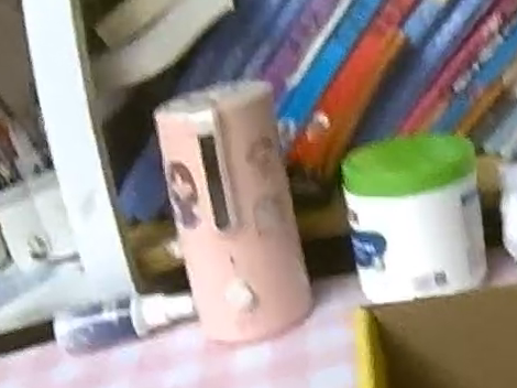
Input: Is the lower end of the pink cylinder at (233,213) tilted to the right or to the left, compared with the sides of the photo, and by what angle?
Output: 11 degrees right
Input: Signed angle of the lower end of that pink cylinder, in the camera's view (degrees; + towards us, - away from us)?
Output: -18
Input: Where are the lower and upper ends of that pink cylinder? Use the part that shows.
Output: (262,339) and (212,86)
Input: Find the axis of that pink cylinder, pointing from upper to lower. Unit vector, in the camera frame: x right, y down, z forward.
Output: (0.20, 0.94, 0.28)
